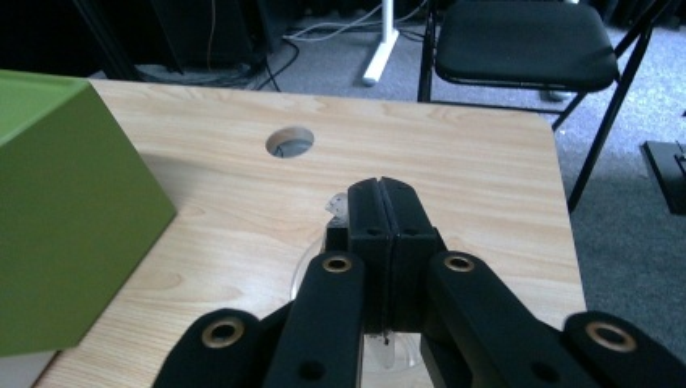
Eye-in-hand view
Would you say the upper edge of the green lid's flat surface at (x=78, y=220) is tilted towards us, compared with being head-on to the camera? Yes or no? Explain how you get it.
Normal (right, down, forward): [0.96, 0.15, -0.24]
Result: yes
